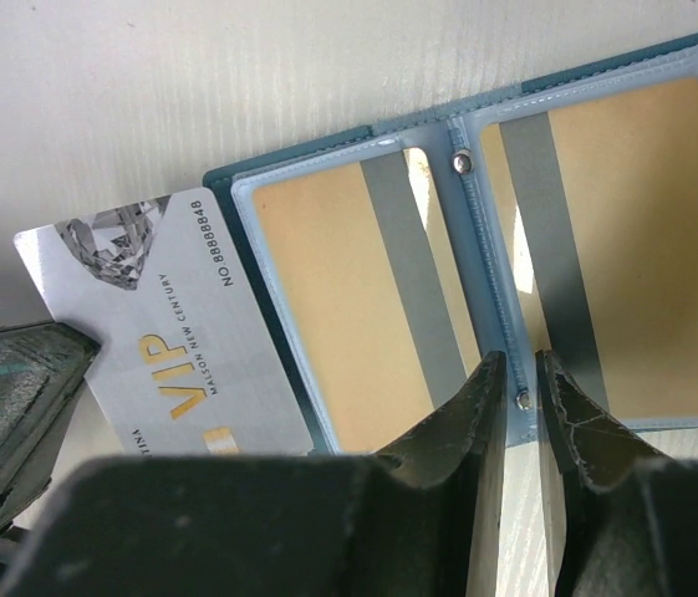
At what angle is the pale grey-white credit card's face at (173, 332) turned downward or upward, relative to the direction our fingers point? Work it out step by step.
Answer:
Normal (right, down, forward): (-0.21, 0.25, -0.94)
Fingers: (0.20, -0.77, 0.60)
Result: up by 36°
